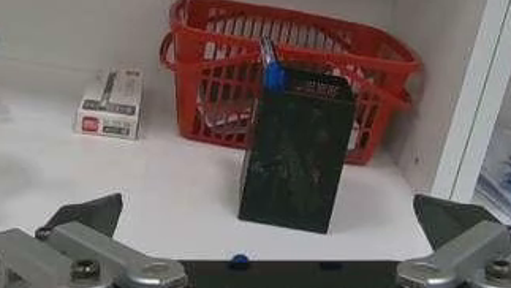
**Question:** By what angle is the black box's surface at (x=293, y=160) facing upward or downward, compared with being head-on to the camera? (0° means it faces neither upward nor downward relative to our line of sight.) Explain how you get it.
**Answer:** Normal (right, down, forward): (-0.01, 0.40, -0.92)
Result: down by 25°

